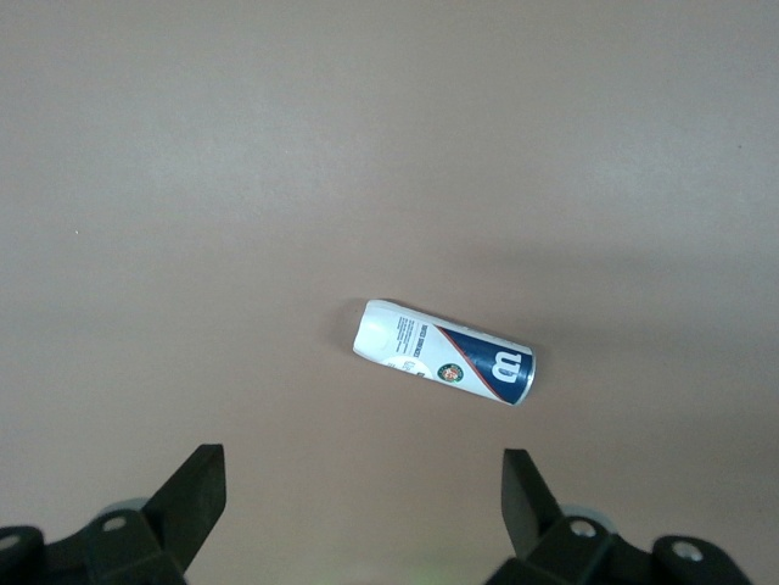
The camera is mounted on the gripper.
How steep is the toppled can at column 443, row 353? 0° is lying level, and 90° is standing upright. 3°.
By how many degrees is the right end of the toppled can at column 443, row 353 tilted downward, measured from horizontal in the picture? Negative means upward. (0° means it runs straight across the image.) 19
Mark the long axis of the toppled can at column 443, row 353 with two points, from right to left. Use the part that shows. column 532, row 384 and column 359, row 323
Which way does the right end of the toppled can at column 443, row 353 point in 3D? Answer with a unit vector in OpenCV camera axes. (0.94, 0.33, -0.01)
